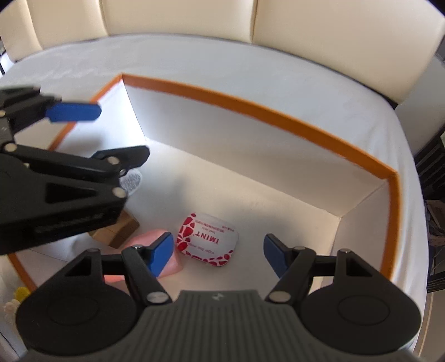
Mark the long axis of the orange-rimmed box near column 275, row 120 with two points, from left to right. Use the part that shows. column 96, row 73 and column 435, row 210
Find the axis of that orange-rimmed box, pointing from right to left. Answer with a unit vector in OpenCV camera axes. x=-0.90, y=-0.40, z=0.20
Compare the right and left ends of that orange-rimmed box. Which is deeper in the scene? the left end
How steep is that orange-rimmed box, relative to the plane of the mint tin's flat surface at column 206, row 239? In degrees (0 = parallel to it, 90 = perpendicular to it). 3°
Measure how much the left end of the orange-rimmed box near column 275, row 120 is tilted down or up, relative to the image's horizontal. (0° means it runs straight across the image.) 22° up
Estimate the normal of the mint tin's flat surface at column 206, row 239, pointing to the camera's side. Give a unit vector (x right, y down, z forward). x=0.10, y=-0.51, z=-0.85
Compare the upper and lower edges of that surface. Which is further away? the upper edge
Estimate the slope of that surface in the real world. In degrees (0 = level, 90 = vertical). 4°
